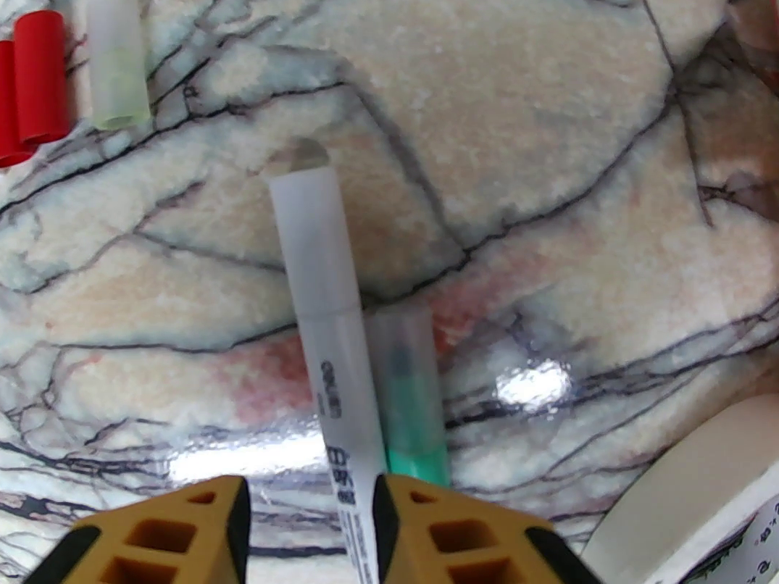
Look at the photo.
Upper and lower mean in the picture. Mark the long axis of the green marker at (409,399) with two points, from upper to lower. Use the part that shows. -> (394,305) and (421,491)
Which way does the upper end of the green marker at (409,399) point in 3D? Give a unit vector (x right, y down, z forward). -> (-0.17, -0.98, -0.12)
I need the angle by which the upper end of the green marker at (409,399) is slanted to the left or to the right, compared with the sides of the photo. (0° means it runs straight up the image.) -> to the left by 8 degrees
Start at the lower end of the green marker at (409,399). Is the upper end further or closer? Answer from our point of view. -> closer
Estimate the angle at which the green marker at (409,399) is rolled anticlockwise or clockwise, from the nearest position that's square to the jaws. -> anticlockwise by 11 degrees
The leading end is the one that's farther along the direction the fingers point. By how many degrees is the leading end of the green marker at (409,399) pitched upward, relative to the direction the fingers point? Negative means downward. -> 60
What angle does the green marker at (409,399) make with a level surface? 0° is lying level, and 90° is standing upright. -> 5 degrees
